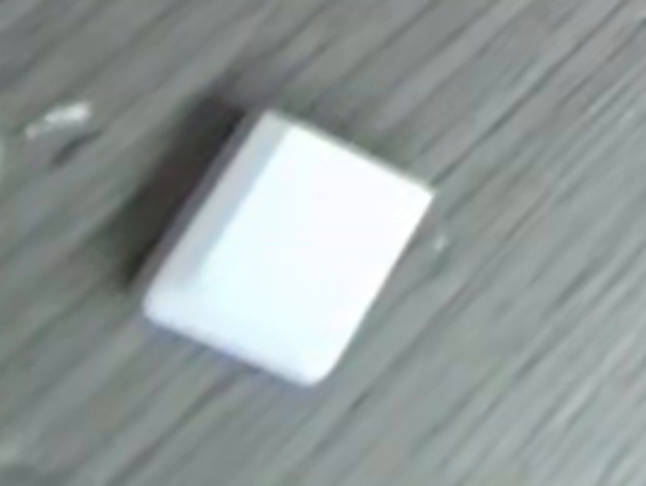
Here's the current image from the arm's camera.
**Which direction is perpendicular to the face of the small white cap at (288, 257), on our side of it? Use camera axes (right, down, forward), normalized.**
[0.31, 0.18, -0.93]

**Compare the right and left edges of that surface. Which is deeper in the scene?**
Right.

